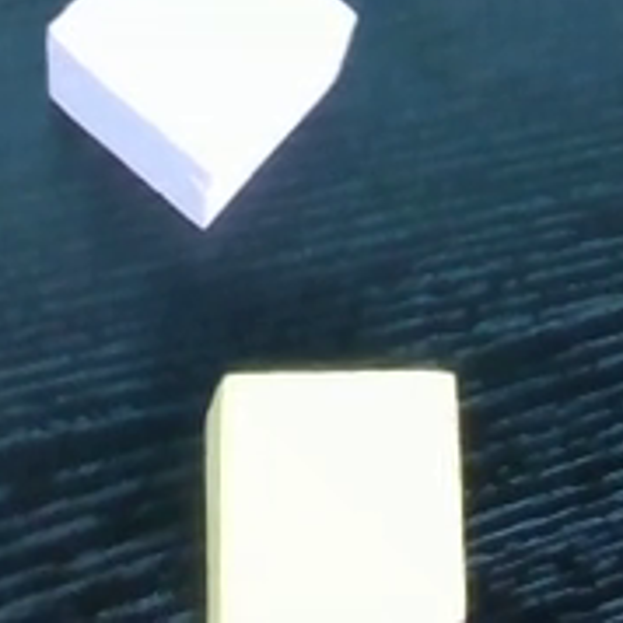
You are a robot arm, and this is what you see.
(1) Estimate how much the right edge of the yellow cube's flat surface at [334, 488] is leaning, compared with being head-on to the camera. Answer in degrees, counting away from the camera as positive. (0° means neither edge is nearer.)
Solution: 5
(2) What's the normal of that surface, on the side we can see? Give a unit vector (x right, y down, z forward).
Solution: [0.07, -0.20, -0.98]
